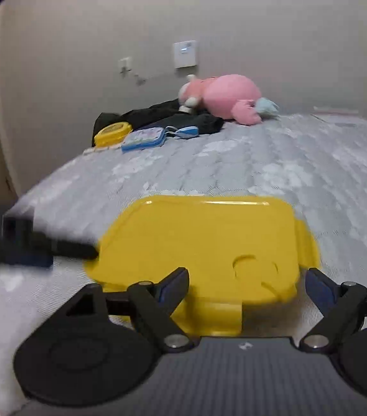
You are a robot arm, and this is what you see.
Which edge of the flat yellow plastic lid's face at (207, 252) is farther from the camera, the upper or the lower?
the upper edge
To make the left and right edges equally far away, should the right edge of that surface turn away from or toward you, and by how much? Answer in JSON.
{"turn": "away", "degrees": 12}
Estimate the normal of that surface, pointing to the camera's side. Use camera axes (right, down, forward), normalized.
x=-0.18, y=-0.85, z=-0.50
